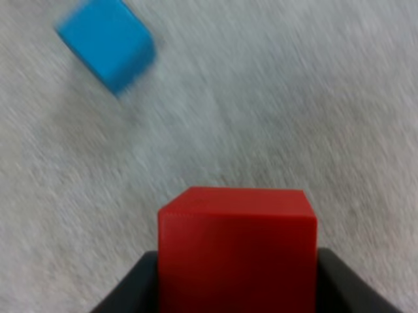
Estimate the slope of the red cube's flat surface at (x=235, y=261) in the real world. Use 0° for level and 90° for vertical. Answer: 12°
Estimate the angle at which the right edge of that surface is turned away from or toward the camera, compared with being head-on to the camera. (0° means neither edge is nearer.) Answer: Toward the camera by 1°
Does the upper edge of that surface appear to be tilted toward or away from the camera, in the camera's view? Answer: Toward the camera
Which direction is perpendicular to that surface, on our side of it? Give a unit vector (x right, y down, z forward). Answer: x=-0.07, y=0.16, z=-0.98
